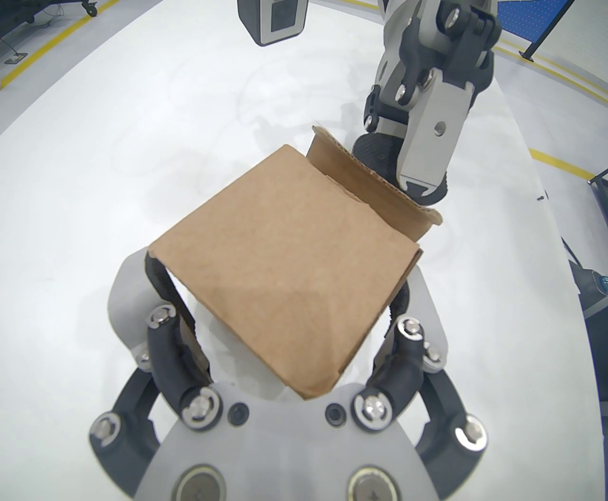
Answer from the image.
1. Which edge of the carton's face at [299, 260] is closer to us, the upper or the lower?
lower
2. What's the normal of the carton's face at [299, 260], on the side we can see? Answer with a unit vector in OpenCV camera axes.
x=0.24, y=-0.40, z=-0.88
